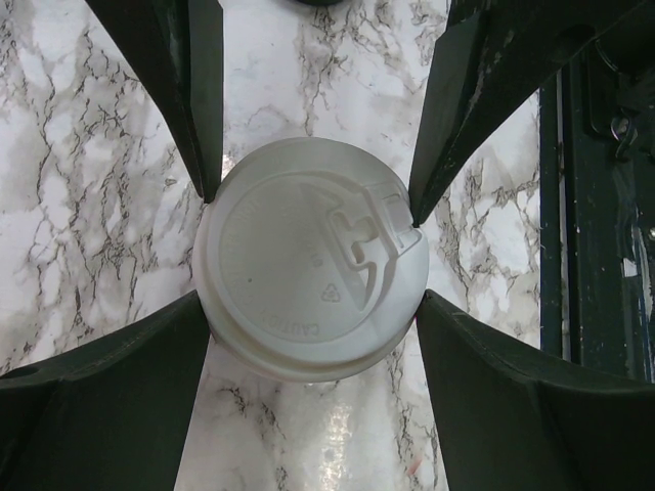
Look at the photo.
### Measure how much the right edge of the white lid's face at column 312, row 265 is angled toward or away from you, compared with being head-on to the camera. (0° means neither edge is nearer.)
5° away.

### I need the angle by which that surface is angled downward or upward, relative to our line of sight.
13° up.

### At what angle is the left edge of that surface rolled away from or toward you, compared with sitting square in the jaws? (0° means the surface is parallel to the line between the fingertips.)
8° toward.

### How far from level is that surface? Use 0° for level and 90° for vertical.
8°.

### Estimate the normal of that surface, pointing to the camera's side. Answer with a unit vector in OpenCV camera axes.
(0.13, -0.26, -0.96)

